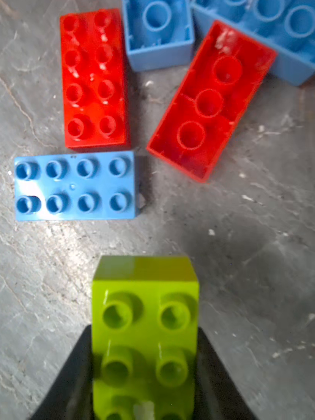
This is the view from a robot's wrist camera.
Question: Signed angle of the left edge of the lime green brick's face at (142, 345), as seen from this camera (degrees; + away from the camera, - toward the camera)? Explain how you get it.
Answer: Normal (right, down, forward): x=0.06, y=0.06, z=-1.00
Result: 0

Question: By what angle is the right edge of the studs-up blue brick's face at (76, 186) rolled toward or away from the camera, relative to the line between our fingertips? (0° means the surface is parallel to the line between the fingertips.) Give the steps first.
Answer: Normal (right, down, forward): x=-0.07, y=0.06, z=-1.00
Line between the fingertips: x=1.00, y=-0.01, z=0.06
Result: Toward by 7 deg.

